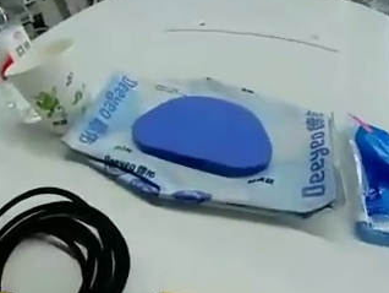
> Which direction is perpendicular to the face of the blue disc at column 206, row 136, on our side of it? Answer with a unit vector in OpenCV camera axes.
[-0.06, -0.70, -0.71]
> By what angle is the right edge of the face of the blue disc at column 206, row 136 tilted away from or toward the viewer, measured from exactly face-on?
3 degrees toward the viewer
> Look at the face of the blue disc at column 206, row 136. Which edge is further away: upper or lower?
the upper edge
